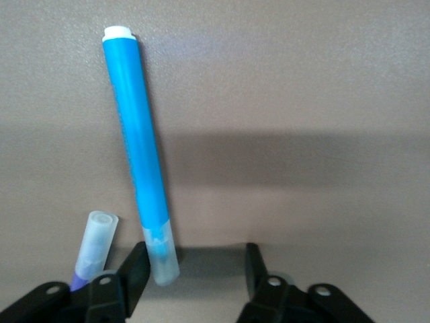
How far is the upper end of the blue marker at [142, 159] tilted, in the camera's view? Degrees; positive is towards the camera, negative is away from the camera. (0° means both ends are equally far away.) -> 10
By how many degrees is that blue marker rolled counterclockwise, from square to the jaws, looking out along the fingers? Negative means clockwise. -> 7
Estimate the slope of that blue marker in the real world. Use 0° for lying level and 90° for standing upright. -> 1 degree.
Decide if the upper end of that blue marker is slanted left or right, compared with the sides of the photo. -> Left.
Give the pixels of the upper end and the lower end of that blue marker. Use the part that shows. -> [116, 26] and [168, 284]
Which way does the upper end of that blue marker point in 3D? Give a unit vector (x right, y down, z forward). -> [-0.14, -0.97, -0.20]
